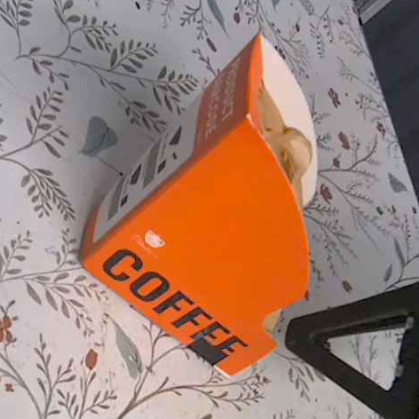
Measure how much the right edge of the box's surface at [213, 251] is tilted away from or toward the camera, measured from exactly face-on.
Toward the camera by 11 degrees.
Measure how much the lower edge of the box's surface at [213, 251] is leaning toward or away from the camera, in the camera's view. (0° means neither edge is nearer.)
Away from the camera by 45 degrees.
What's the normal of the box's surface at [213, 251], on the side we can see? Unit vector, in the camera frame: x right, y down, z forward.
[-0.14, 0.65, -0.74]
